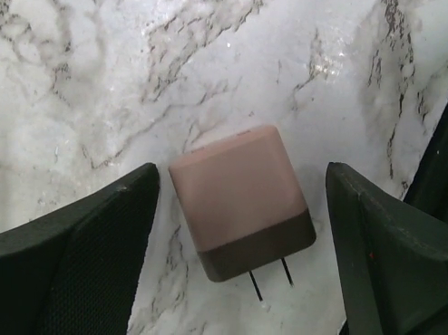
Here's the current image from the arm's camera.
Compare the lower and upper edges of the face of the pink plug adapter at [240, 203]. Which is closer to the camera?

Upper.

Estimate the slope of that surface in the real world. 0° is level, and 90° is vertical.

4°.

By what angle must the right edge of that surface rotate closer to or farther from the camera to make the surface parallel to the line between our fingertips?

Turn it 4° closer to the camera.

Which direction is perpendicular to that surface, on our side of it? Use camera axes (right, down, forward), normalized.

[-0.01, 0.13, -0.99]

